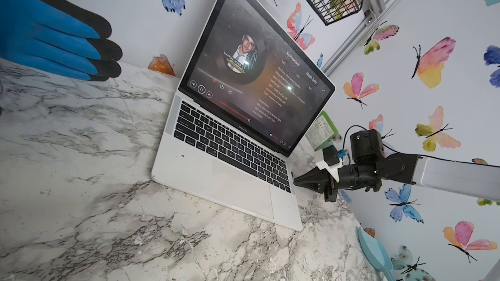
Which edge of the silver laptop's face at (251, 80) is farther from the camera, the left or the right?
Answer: Right.
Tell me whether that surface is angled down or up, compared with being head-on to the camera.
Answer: Down.
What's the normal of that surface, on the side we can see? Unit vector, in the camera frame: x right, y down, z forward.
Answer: [0.25, 0.44, -0.86]
